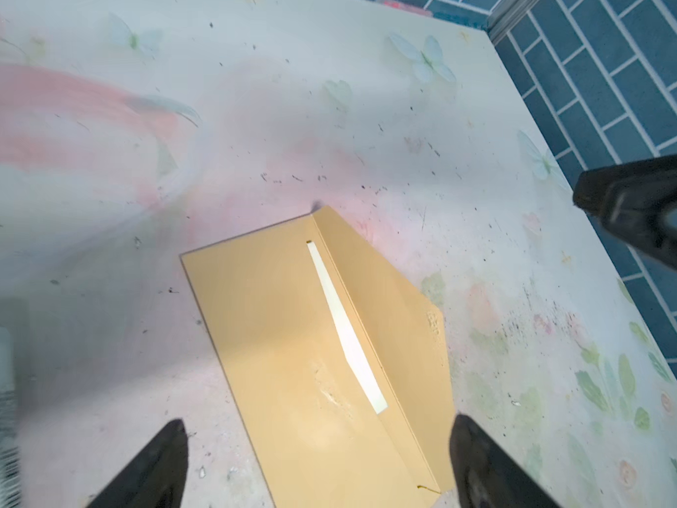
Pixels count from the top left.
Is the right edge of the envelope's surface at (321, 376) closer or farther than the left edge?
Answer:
Farther.
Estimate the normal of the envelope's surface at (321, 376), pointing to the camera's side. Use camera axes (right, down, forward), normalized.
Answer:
(0.48, -0.35, -0.81)
